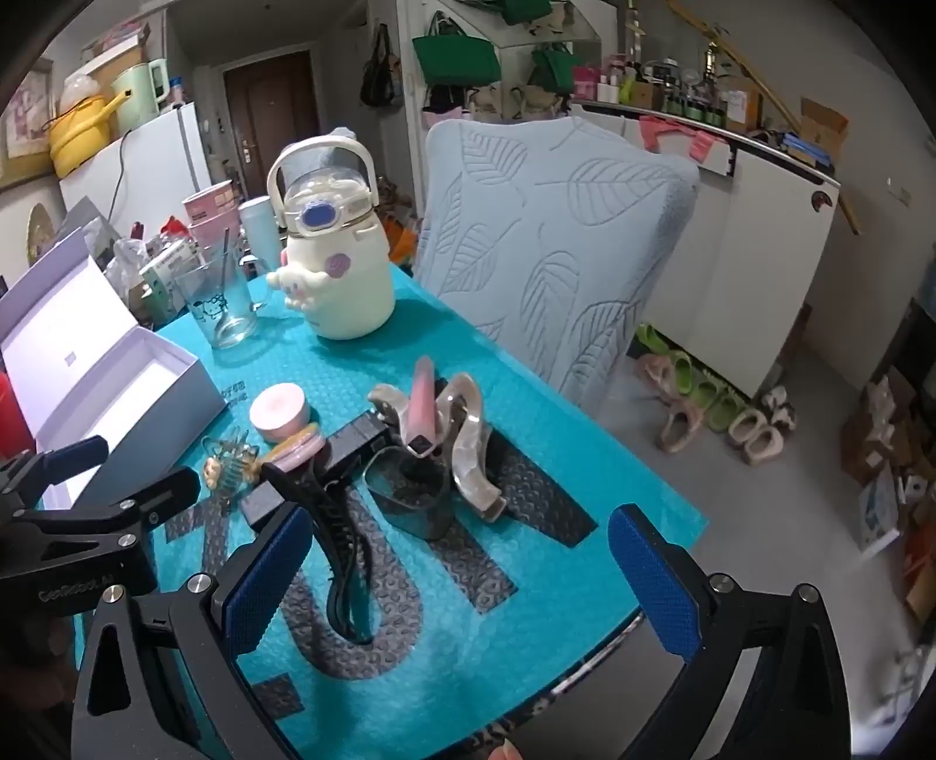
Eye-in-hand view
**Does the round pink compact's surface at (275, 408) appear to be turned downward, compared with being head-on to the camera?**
no

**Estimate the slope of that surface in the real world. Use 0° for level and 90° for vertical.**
6°

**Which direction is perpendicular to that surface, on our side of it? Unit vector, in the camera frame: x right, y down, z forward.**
(0.00, -0.71, -0.70)

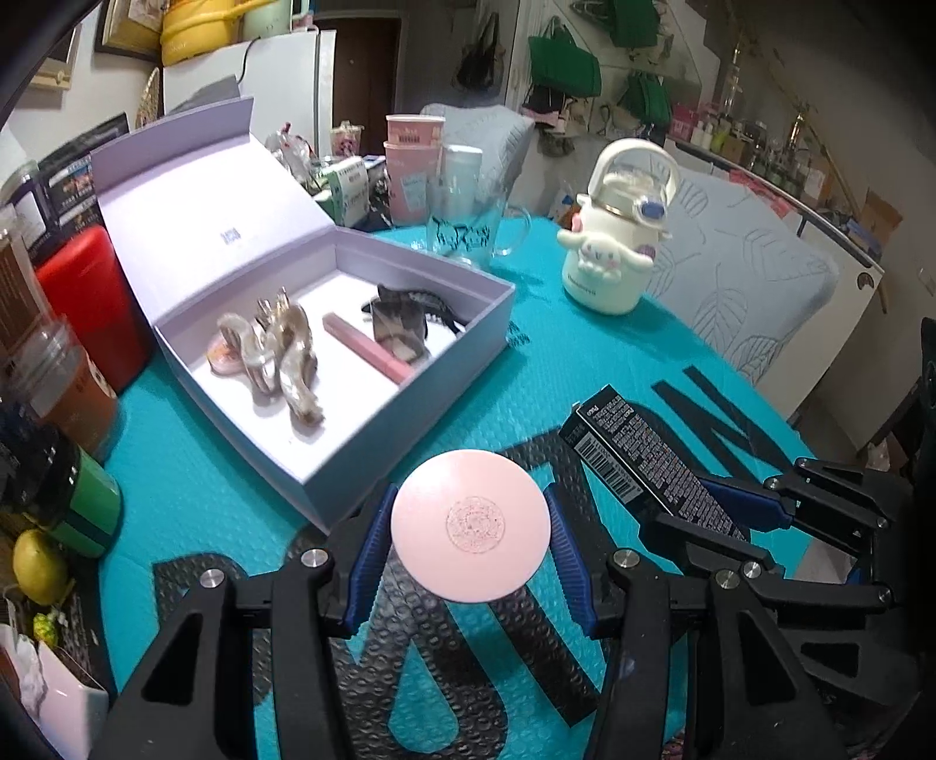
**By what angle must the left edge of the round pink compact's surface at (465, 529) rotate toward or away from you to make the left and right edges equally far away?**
turn it away from me by 5°

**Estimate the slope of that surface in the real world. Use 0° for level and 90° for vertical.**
10°

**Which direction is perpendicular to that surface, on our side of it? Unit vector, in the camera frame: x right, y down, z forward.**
(0.09, -0.56, -0.82)

